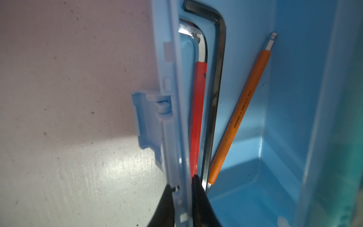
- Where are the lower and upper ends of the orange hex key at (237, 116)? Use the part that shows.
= (206, 187) and (274, 32)
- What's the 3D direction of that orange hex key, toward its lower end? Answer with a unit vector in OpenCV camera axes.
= (-0.37, 0.92, 0.15)
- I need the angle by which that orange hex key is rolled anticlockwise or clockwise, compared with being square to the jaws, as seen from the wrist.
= 23 deg clockwise
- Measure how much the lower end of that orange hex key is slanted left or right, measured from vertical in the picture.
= 23 deg left
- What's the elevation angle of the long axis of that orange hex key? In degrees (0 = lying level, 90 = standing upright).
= 2 deg
